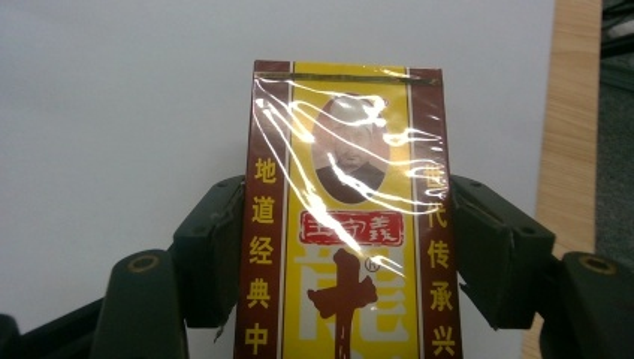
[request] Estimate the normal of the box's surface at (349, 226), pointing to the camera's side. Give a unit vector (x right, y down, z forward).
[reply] [0.04, -0.26, -0.97]
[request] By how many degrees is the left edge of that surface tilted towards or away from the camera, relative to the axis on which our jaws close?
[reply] 1 deg towards
